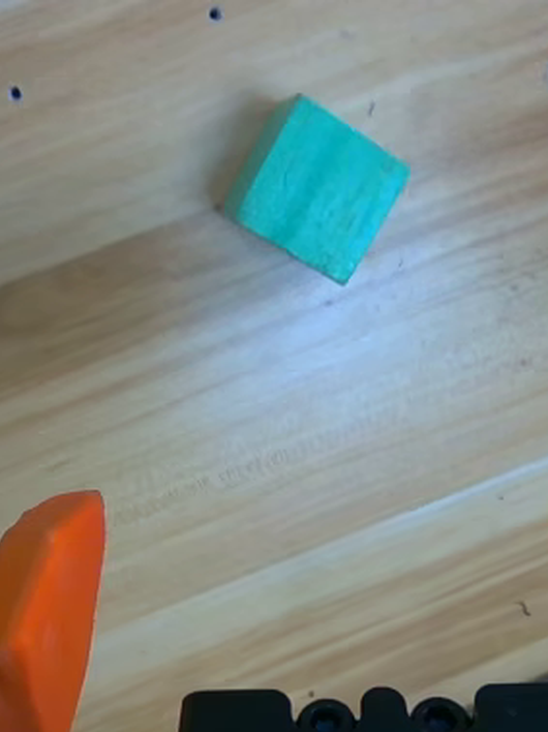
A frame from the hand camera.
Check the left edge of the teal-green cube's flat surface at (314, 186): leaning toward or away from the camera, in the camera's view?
toward the camera
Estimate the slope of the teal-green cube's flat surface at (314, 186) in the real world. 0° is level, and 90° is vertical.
2 degrees
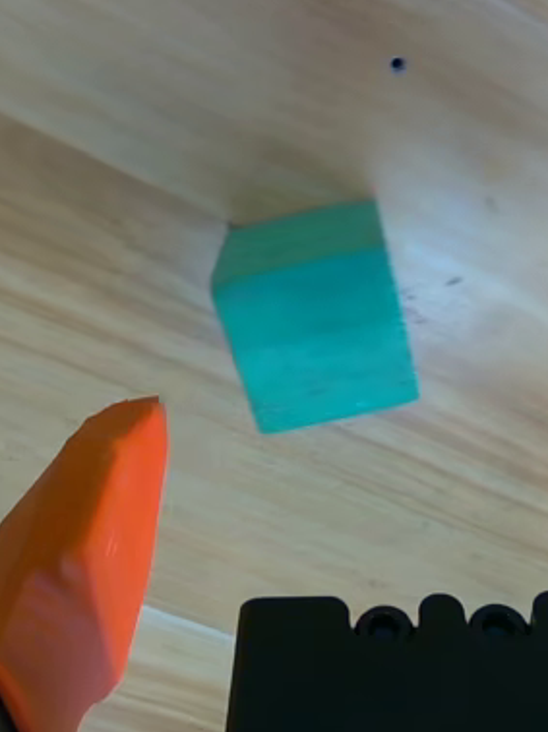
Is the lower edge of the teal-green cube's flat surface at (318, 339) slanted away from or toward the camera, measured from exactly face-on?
away from the camera
